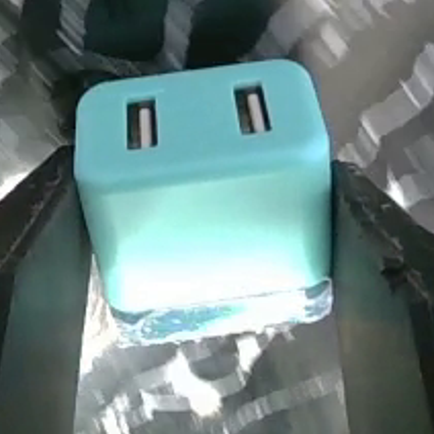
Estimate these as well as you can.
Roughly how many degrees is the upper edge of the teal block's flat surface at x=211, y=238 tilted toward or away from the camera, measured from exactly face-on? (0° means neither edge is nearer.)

44 deg toward the camera

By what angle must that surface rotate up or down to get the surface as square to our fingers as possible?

turn it 17 deg down

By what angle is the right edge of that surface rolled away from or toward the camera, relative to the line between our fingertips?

3 deg away from the camera

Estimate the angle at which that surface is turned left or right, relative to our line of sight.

3 deg right

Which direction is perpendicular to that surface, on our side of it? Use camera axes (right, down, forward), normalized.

x=0.05, y=0.68, z=-0.73

